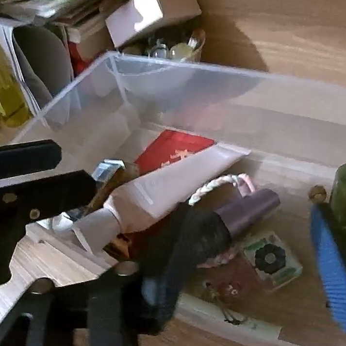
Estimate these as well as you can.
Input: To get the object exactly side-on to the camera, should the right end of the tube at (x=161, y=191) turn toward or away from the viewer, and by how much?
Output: Turn it toward the viewer by 33°
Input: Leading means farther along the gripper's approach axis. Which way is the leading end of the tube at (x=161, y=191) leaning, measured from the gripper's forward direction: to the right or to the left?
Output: Right
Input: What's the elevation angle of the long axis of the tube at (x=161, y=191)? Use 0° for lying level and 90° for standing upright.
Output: 18°
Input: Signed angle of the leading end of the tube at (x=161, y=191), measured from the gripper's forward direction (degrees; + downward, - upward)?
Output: -9
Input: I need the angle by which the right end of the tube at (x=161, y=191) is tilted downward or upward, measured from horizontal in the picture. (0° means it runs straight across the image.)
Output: Up by 31°
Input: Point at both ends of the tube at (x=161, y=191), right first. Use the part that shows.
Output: (x=243, y=141) and (x=79, y=241)
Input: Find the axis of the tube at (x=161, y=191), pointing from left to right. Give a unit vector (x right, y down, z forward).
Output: x=0.72, y=-0.42, z=0.55
